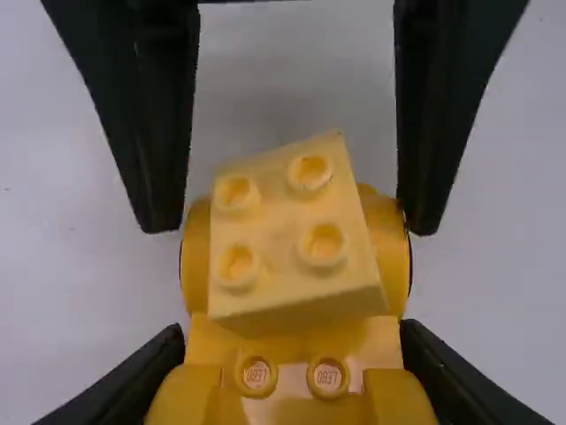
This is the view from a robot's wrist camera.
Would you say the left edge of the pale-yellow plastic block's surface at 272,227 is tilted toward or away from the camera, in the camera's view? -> Away from the camera
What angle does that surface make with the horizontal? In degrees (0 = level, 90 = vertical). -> 12 degrees
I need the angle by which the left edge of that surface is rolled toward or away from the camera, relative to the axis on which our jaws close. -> Away from the camera by 11 degrees
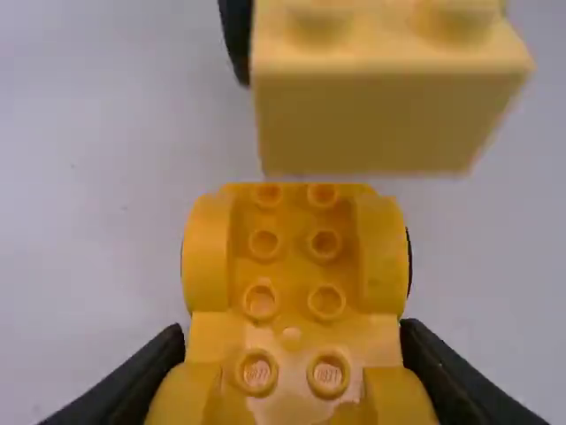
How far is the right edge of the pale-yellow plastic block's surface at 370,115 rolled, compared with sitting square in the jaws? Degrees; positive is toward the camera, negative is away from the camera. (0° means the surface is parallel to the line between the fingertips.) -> -1
